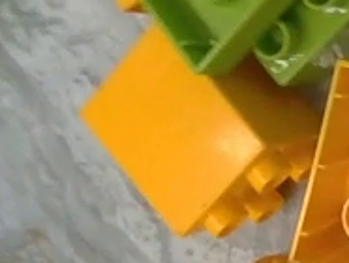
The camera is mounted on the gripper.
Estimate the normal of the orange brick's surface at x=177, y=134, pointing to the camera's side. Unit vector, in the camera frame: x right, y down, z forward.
(-0.61, 0.09, -0.79)
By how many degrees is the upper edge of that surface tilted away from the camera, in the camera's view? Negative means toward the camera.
-7
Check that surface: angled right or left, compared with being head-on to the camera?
left
